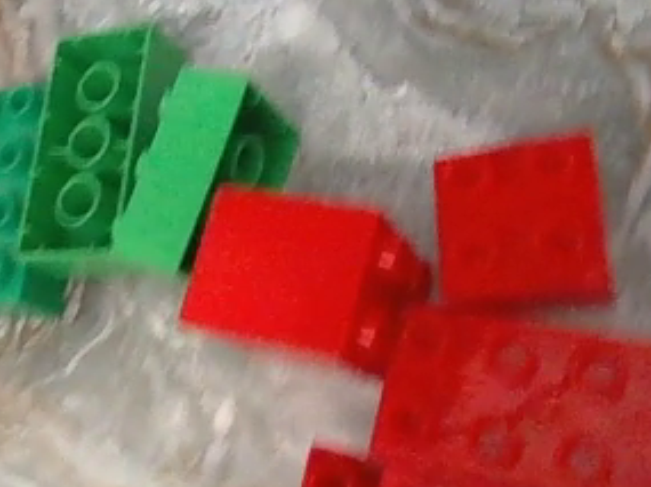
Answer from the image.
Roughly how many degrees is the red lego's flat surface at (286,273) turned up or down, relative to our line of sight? up by 15°
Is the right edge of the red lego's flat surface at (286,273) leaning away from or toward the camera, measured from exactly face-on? toward
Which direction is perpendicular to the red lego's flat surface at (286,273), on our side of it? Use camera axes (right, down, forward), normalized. x=-0.35, y=-0.27, z=-0.89
